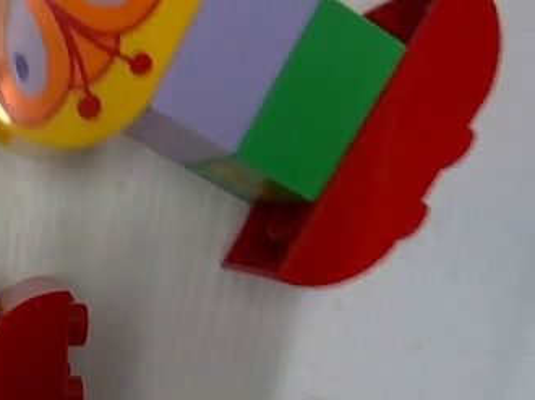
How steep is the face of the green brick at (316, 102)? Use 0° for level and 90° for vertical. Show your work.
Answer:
Normal (right, down, forward): [0.41, 0.02, -0.91]
Up: [0.41, 0.00, -0.91]
Result: 1 deg.
